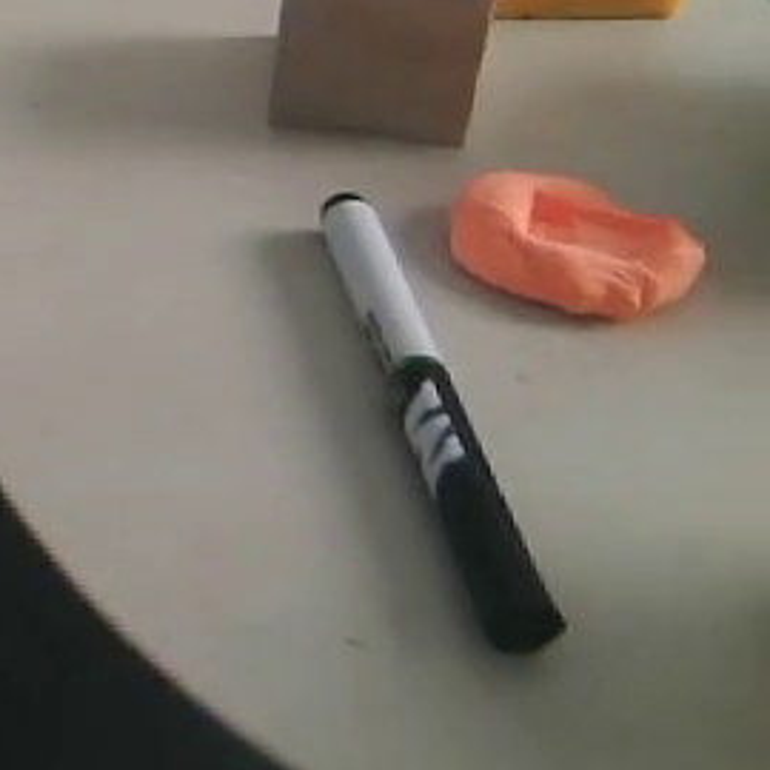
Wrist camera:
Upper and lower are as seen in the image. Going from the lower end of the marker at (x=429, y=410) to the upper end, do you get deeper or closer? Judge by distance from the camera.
deeper

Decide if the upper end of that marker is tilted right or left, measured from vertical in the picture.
left

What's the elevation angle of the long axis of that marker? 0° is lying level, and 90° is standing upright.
0 degrees

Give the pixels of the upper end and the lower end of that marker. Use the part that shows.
(x=337, y=194) and (x=532, y=652)

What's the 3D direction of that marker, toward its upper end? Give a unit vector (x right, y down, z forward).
(-0.24, -0.70, 0.68)

